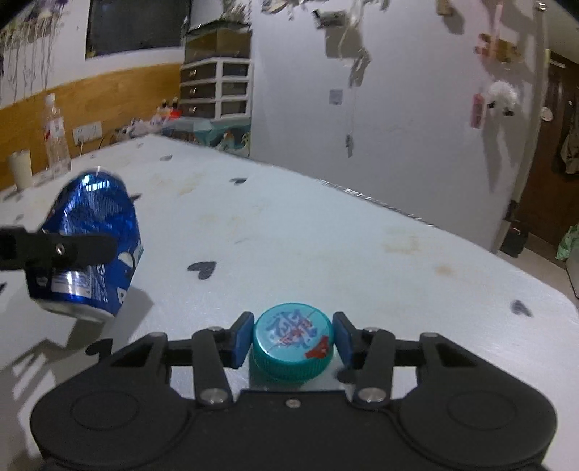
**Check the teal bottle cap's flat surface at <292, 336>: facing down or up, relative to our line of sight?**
Up

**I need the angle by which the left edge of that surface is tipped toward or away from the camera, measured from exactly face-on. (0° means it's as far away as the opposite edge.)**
1° toward

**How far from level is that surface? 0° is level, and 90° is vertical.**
5°

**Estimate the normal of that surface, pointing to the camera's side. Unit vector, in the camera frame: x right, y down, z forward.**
x=0.01, y=-0.80, z=-0.60

